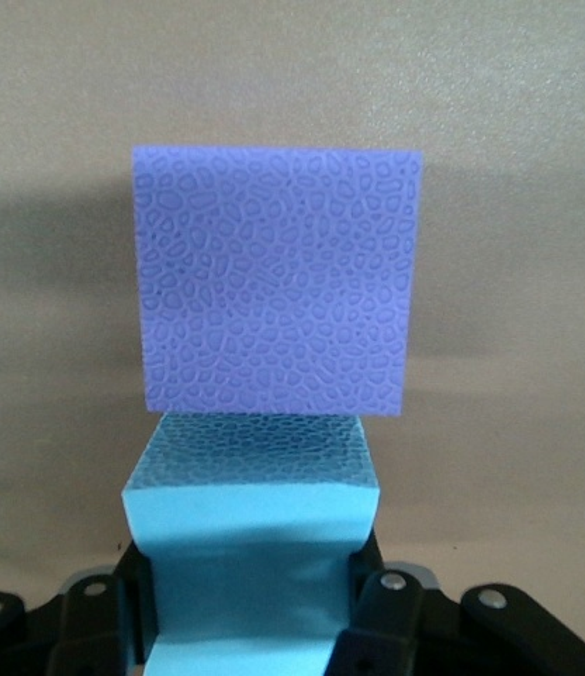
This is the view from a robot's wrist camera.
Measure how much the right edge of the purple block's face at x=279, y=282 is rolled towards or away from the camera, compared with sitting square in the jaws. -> 2 degrees towards the camera
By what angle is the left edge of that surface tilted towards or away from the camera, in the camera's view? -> 3 degrees away from the camera
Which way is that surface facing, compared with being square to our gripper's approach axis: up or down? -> down
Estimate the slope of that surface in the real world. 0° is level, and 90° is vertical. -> 1 degree
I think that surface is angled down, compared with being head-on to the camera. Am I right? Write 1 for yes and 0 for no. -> 1
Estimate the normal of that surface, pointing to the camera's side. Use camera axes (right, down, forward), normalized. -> (-0.02, 0.29, -0.96)
